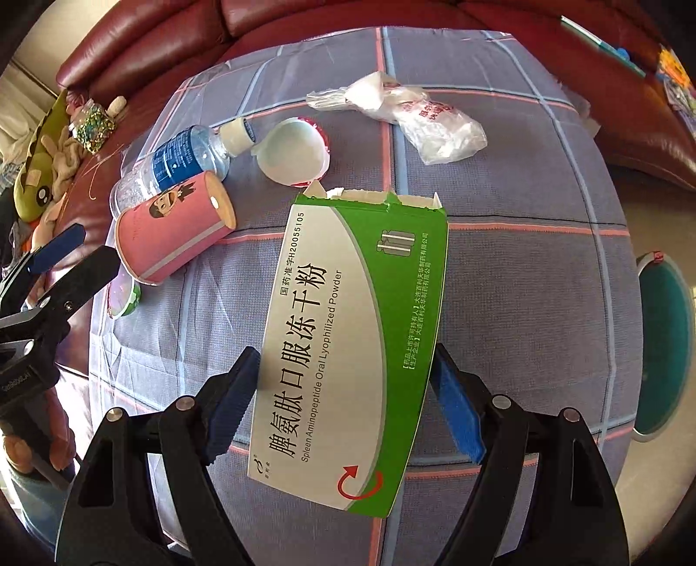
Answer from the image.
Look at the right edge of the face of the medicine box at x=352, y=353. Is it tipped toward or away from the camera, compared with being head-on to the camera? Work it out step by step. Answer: Normal (right, down, forward): [-0.17, -0.17, -0.97]
Result: Toward the camera.
